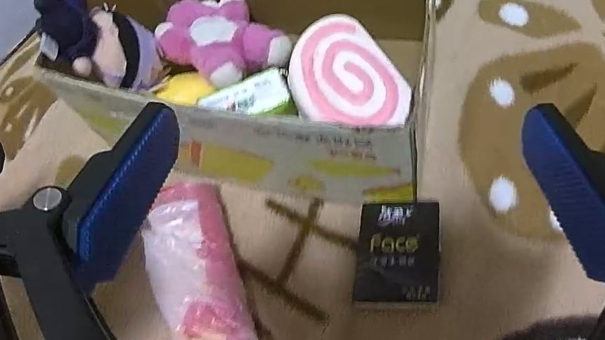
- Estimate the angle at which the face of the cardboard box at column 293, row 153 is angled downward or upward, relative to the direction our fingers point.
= 29° down
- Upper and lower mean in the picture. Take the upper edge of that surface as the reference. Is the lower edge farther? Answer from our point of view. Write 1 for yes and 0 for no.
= 1
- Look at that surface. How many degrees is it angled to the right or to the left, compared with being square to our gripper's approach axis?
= 11° left
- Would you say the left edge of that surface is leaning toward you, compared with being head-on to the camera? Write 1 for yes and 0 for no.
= 0
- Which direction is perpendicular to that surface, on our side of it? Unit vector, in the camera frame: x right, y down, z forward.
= (-0.23, 0.91, -0.34)
